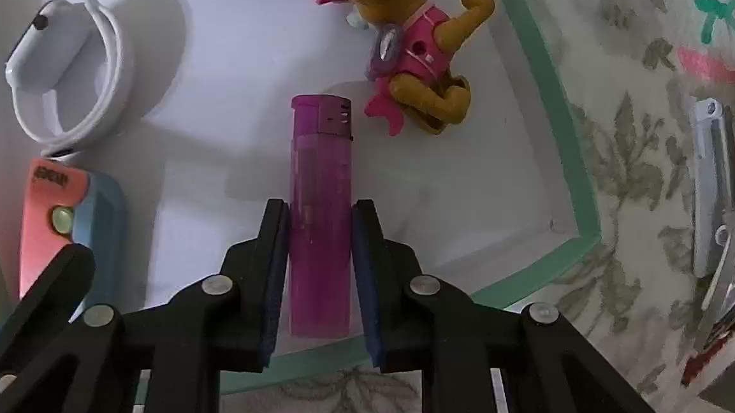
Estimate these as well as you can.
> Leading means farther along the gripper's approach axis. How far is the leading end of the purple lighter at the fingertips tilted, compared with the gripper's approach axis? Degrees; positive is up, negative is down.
63
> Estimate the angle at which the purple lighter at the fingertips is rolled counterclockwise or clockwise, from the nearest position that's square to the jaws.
clockwise by 2 deg
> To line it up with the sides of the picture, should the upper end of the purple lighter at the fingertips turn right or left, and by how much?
turn it left by 2 deg
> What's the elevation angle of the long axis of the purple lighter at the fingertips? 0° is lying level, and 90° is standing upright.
0 deg
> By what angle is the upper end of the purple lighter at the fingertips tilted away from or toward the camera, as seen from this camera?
toward the camera by 4 deg
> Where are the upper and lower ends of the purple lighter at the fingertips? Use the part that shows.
(324, 94) and (315, 337)
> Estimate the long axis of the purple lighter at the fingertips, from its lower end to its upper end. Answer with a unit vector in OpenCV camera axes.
x=0.02, y=-1.00, z=-0.03
